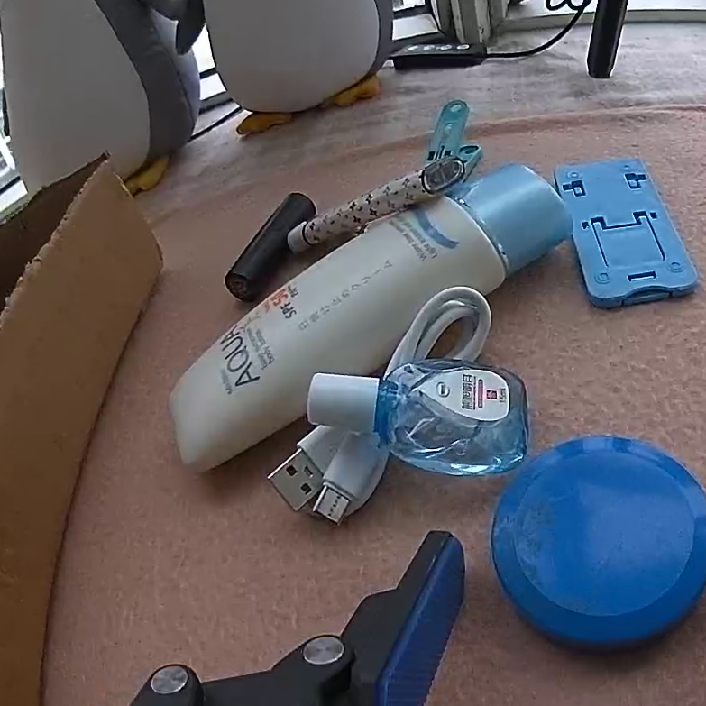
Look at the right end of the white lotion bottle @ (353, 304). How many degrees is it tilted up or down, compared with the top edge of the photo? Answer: 34 deg up
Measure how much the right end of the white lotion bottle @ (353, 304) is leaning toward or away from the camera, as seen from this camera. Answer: 3 deg away from the camera
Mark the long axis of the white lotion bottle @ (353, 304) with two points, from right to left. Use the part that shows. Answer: (552, 184) and (171, 444)
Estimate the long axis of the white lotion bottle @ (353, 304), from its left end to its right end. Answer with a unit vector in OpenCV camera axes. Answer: x=0.83, y=-0.56, z=0.00
